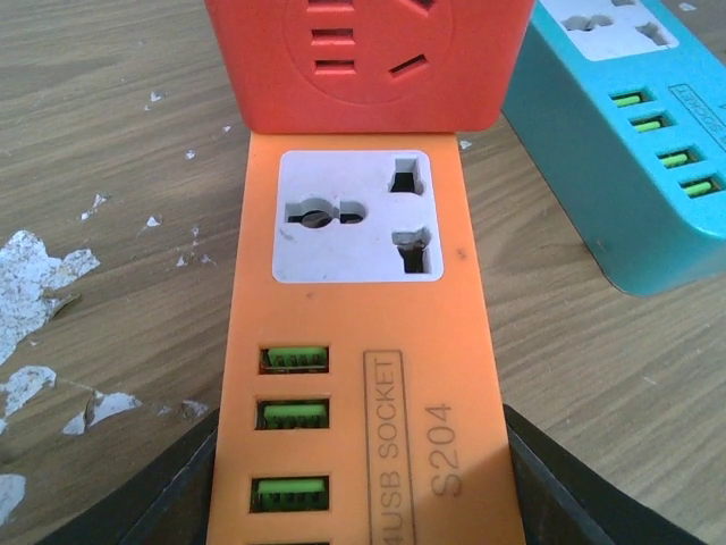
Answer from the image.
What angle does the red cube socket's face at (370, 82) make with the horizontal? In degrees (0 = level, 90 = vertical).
85 degrees

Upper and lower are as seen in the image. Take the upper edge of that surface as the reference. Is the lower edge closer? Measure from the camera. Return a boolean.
false

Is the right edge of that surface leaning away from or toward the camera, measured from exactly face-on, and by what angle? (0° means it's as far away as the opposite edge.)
away from the camera by 2 degrees

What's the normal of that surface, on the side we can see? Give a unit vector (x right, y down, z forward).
[0.01, 0.84, -0.54]

